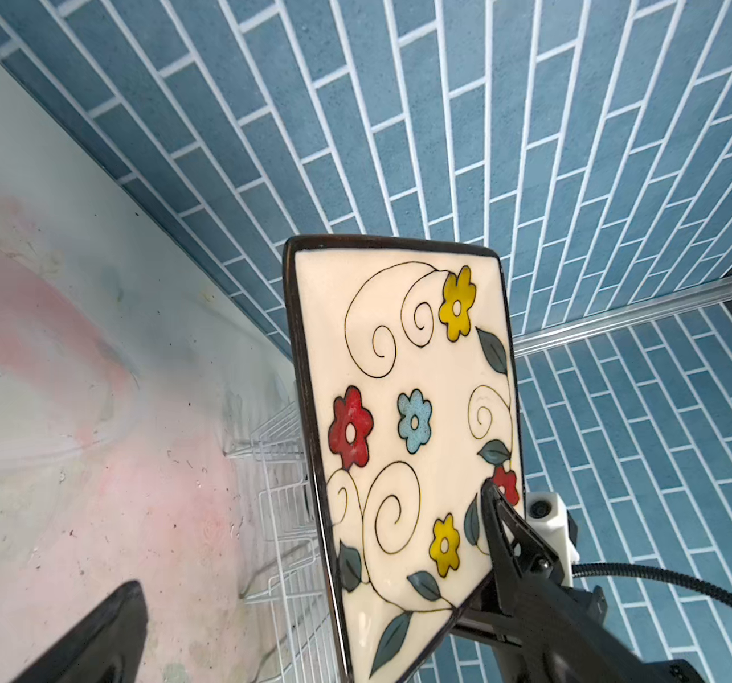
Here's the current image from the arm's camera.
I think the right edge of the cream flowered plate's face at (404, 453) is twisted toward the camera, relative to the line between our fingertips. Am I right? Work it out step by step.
Normal (right, down, forward): [0.71, -0.10, -0.70]
Line between the fingertips: [0.99, 0.00, 0.10]
Result: No
